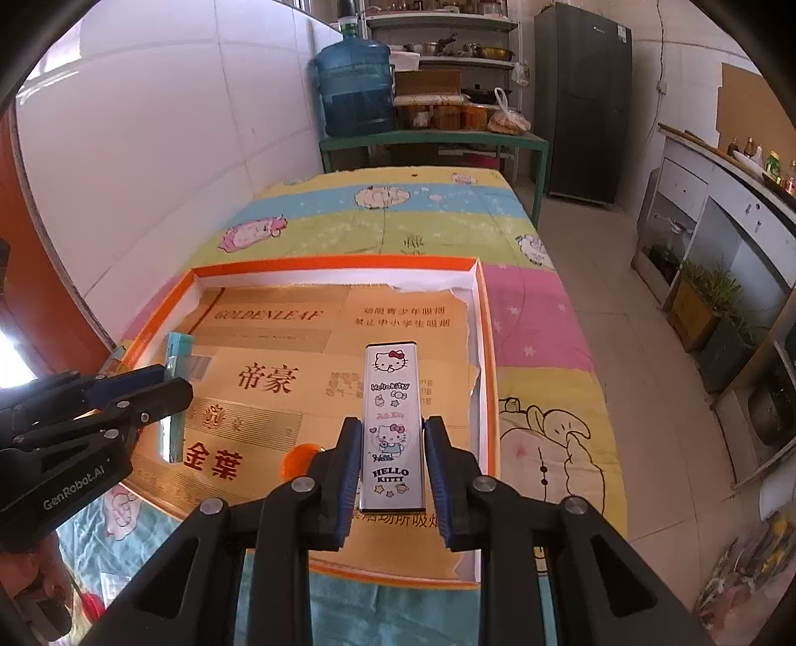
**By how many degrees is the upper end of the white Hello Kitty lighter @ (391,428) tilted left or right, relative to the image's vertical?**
1° left

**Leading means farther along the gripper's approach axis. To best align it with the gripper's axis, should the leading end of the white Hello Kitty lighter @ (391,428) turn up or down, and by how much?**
Turn it 40° down

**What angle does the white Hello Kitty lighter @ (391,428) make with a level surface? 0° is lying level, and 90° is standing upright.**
7°

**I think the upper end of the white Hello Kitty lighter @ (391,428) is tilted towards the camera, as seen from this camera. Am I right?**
No

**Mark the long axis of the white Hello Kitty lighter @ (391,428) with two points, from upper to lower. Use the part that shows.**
(389,341) and (393,514)

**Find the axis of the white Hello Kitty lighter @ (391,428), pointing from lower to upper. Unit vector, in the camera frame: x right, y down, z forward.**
x=-0.03, y=-0.77, z=0.64

